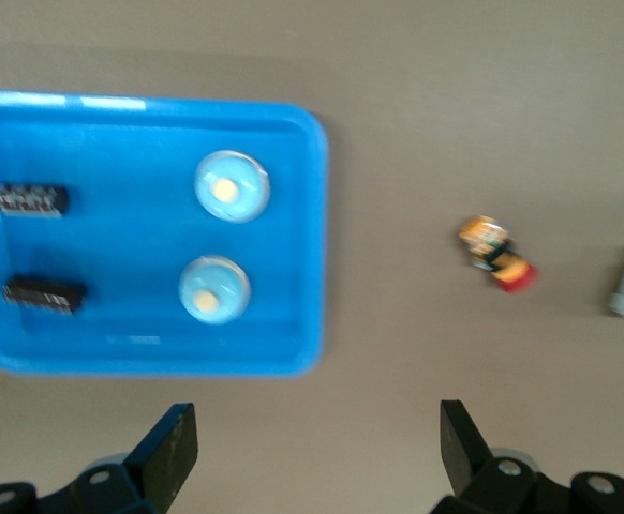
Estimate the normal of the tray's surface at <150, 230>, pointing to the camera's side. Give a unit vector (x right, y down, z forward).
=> (-0.03, 0.26, -0.96)
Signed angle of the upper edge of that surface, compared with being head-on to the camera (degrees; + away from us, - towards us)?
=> -13
